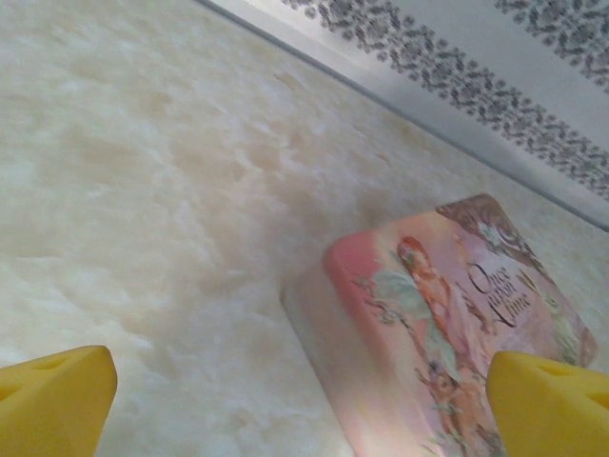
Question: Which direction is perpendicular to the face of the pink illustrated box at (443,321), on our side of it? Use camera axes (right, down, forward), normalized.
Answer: [0.49, -0.49, -0.73]

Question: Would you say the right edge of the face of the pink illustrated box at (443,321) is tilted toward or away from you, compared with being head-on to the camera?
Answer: Away from me

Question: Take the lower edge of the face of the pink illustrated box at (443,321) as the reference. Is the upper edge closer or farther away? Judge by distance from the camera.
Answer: Farther away

